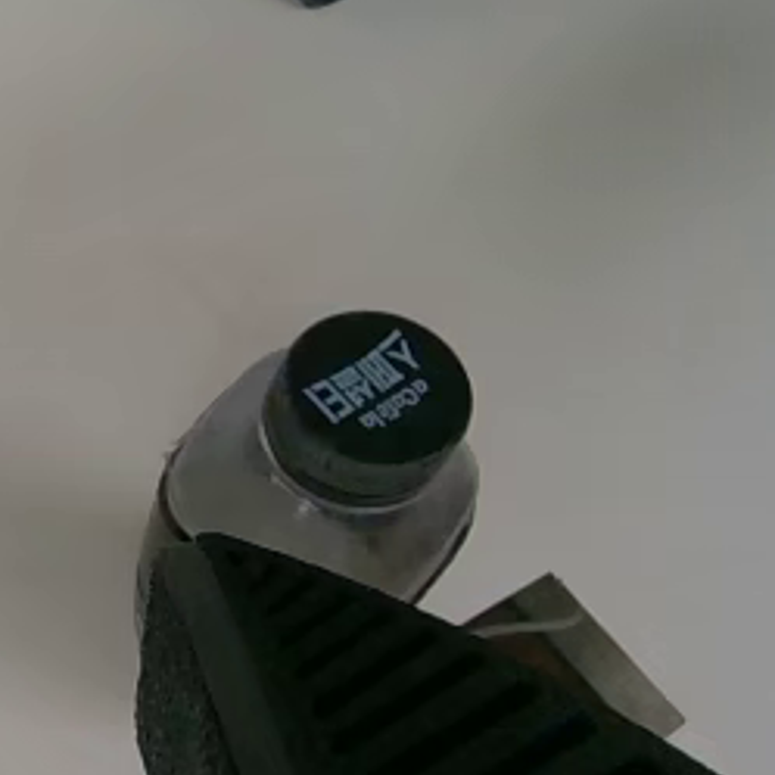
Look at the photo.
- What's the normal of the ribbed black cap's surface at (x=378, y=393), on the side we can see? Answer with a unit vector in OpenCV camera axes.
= [0.28, -0.49, -0.83]
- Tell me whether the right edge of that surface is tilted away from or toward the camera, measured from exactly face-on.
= away
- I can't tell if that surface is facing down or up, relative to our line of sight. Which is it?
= up
